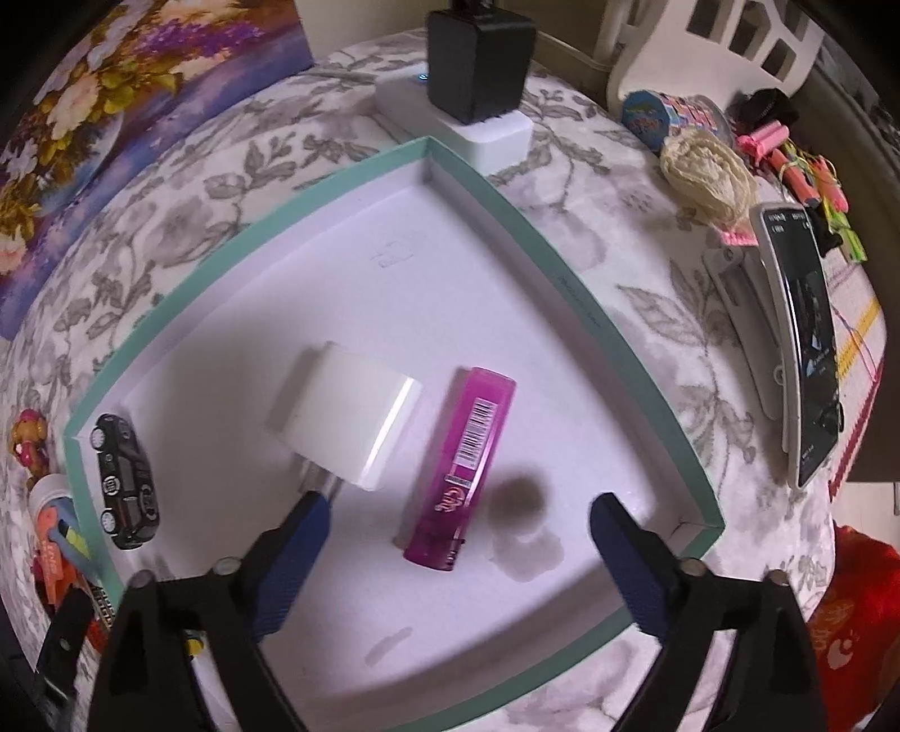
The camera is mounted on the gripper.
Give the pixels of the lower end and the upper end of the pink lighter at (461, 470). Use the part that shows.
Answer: (426, 568) and (494, 371)
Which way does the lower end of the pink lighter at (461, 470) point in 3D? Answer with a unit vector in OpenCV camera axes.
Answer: (-0.33, 0.91, -0.25)
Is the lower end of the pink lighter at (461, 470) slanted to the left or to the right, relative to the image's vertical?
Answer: To the left.
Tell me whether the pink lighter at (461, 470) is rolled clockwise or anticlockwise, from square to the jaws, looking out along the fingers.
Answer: Clockwise.
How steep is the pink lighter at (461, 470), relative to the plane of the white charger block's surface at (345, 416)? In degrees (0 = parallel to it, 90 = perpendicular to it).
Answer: 0°.
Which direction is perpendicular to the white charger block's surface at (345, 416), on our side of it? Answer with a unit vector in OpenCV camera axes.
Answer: (0.01, -0.27, -0.96)
